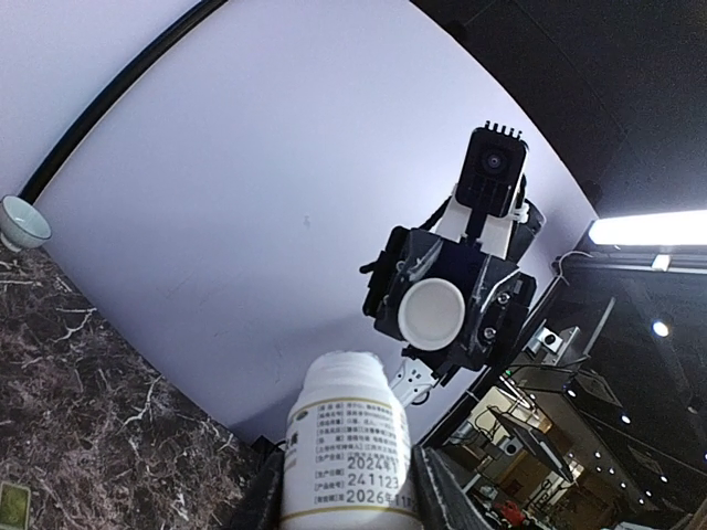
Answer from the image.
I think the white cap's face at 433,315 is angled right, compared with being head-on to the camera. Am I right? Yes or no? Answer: No.
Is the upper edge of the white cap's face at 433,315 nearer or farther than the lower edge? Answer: Nearer.
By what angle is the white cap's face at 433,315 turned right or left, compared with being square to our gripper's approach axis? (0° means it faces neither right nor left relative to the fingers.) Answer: Left by 24°.
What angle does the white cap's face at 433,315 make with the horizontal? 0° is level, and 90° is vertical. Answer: 63°.
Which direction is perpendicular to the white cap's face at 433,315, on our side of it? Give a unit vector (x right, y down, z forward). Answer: [-0.39, 0.14, -0.91]
